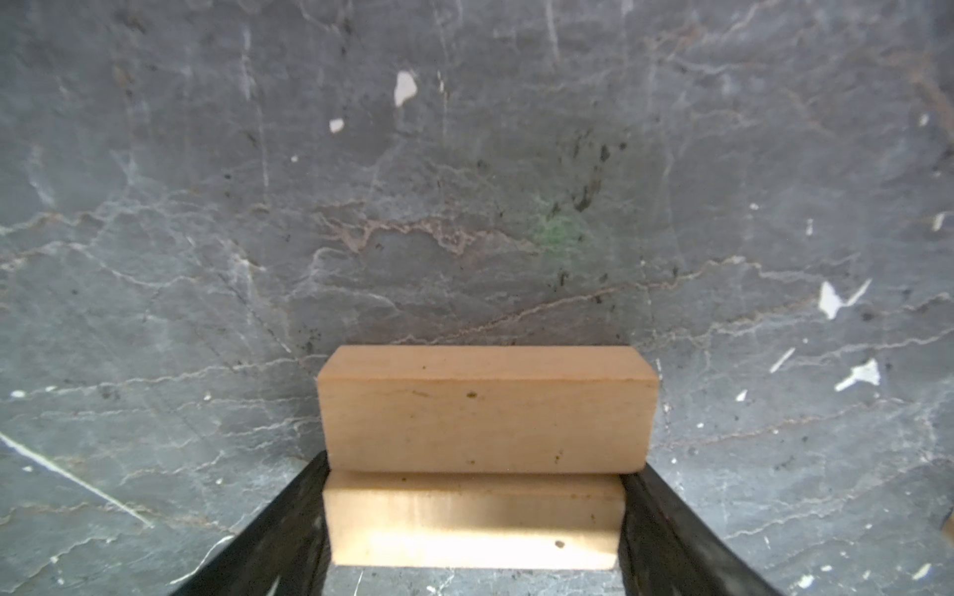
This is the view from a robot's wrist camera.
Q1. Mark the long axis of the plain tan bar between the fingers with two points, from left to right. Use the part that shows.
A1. (x=317, y=523) and (x=632, y=524)

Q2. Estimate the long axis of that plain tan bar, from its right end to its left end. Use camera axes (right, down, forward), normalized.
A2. [-1.00, 0.03, 0.05]

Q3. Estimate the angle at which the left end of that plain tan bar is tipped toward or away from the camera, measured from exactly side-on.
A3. Away from the camera by 4 degrees.

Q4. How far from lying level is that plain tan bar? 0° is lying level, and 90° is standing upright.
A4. 2 degrees.

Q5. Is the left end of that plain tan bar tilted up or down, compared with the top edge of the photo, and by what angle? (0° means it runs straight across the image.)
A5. 0 degrees.

